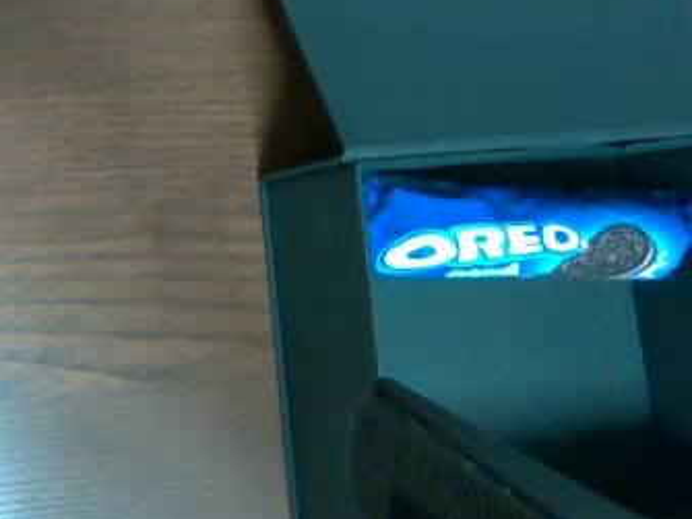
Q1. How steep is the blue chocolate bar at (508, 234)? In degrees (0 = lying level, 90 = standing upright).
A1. 2 degrees

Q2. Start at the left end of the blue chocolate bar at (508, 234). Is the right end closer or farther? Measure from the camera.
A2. farther

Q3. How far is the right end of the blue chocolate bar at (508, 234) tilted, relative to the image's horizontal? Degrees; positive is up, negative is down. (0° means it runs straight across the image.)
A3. -3

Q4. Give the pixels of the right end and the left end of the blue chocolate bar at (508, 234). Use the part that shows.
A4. (690, 244) and (365, 226)

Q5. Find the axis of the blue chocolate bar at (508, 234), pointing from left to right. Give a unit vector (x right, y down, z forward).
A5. (0.88, 0.03, 0.47)

